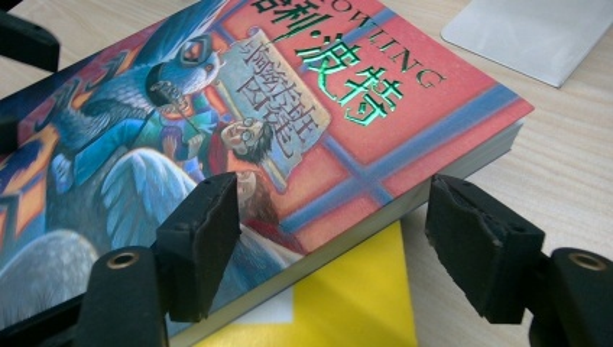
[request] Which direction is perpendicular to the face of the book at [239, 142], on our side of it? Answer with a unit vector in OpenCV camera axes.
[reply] x=-0.15, y=-0.46, z=-0.87
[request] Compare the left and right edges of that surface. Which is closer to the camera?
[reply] Right.
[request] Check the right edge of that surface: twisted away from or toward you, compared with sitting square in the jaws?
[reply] Toward.
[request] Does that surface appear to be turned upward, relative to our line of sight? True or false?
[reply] True.
